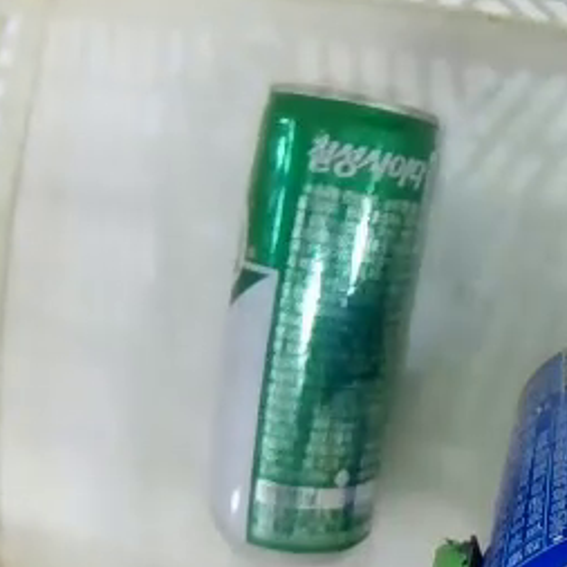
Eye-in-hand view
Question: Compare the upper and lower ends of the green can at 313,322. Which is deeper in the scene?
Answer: lower

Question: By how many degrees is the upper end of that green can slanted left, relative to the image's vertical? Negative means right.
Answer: -7

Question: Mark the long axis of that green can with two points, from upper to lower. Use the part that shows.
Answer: 346,93 and 292,552

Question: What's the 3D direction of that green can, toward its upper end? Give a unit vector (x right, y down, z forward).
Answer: x=0.12, y=-0.98, z=-0.15

